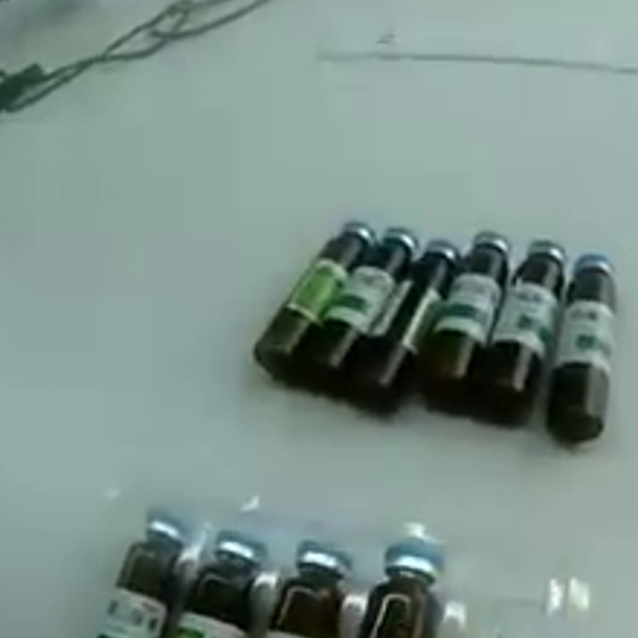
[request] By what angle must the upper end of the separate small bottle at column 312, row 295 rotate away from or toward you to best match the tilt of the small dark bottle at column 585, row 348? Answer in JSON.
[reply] {"turn": "away", "degrees": 4}
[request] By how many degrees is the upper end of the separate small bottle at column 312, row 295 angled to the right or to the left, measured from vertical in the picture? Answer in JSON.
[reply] {"direction": "right", "degrees": 34}
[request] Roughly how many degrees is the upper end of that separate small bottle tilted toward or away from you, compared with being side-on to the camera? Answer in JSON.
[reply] {"direction": "away", "degrees": 31}
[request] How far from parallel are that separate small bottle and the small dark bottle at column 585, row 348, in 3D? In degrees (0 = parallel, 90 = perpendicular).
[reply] 8°.
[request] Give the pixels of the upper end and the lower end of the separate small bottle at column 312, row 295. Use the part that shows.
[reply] column 363, row 222 and column 262, row 369
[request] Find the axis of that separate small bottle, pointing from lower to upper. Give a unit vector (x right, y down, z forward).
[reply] [0.48, -0.73, 0.48]
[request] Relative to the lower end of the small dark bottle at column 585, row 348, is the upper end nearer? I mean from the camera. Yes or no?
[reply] No.
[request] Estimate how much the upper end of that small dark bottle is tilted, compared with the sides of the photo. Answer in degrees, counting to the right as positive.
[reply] 8
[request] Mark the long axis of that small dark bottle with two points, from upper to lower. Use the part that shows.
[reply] column 596, row 254 and column 570, row 443
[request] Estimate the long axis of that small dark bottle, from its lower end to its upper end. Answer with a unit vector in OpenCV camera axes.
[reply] [0.35, -0.77, 0.54]
